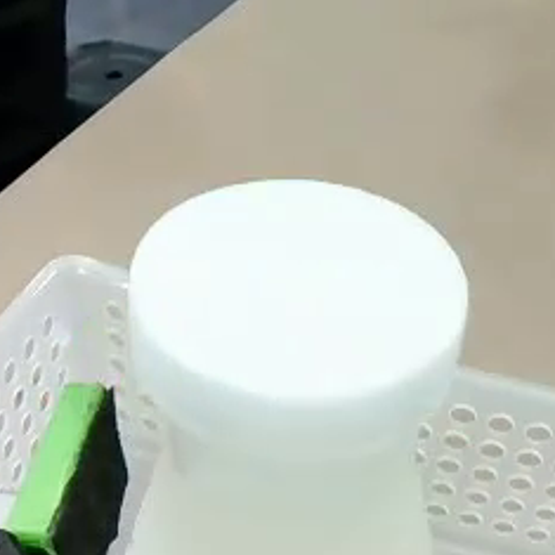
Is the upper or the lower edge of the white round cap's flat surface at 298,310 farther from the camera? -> Upper.
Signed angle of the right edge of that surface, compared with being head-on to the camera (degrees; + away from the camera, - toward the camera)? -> 2
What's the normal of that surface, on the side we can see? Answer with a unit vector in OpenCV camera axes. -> [0.01, -0.78, -0.63]
